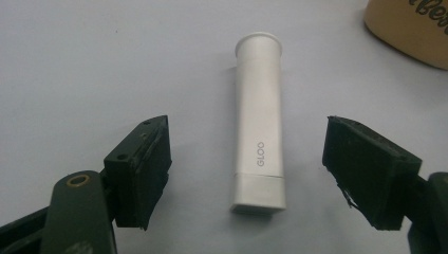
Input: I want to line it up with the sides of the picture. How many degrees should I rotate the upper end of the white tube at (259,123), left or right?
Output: 0 degrees
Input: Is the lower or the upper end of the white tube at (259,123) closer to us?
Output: lower
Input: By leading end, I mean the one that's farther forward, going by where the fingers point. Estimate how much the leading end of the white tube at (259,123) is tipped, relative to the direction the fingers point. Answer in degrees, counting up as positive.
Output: 44
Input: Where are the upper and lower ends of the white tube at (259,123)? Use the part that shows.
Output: (259,33) and (258,213)
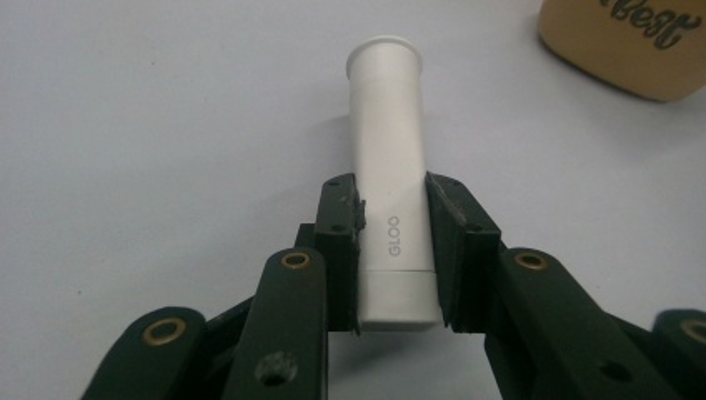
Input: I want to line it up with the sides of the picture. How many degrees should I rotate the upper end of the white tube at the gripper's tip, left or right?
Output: turn it 3 degrees right
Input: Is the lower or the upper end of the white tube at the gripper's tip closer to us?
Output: lower
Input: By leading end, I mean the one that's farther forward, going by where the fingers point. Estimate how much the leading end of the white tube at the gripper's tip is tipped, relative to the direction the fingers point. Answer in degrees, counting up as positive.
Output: 48
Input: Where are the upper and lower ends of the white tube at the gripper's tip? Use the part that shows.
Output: (381,36) and (399,328)
